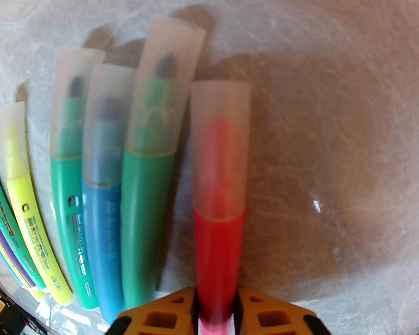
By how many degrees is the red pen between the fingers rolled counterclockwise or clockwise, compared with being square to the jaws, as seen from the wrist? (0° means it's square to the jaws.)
0 deg
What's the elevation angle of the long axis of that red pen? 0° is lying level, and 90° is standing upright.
1 deg
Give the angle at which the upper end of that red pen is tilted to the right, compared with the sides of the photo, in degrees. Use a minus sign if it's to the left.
1
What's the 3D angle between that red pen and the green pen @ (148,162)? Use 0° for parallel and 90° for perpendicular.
14 deg
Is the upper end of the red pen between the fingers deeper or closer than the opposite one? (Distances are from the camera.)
closer
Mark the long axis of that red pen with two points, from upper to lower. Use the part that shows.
(219,80) and (216,328)
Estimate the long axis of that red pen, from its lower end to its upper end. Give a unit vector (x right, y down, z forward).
[-0.01, -0.95, -0.31]
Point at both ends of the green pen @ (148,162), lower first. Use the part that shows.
(138,309) and (180,20)
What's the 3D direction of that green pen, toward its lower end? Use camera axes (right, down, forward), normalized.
[-0.23, 0.92, 0.31]
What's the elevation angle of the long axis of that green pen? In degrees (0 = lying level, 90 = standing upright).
2 deg
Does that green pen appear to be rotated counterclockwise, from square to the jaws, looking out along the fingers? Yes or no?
no
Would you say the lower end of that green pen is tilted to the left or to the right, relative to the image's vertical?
left
